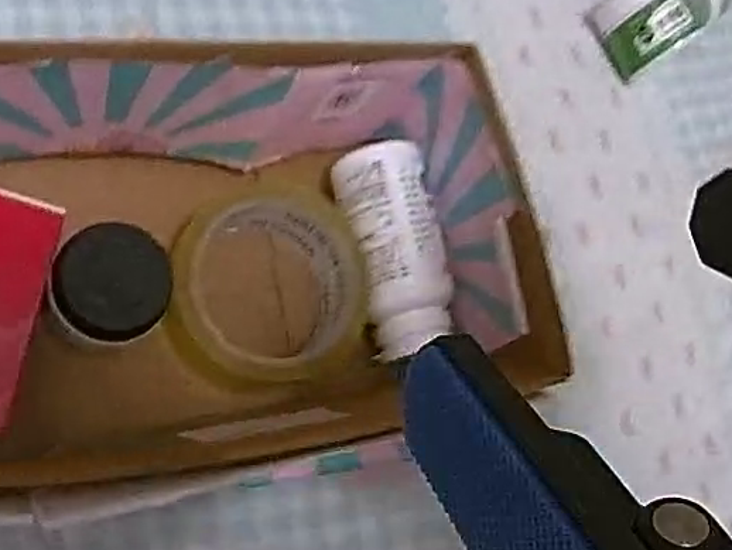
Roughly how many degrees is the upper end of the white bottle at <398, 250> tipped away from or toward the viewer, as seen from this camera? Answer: Away by 6 deg
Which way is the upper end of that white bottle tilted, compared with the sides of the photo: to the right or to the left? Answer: Left
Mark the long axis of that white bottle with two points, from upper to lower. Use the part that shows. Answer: <372, 143> and <421, 357>
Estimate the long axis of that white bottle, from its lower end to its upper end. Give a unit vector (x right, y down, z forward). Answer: (-0.23, -0.97, 0.08)
